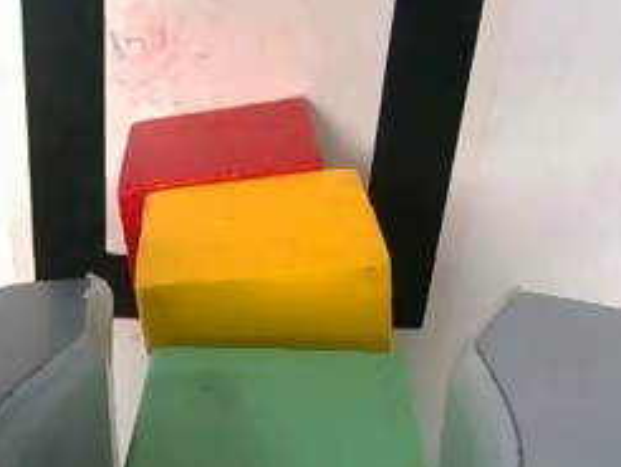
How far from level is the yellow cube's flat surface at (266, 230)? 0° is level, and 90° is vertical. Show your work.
Normal (right, down, forward): (-0.04, -0.89, -0.45)
Up: (0.09, 0.42, -0.91)
Result: 88°
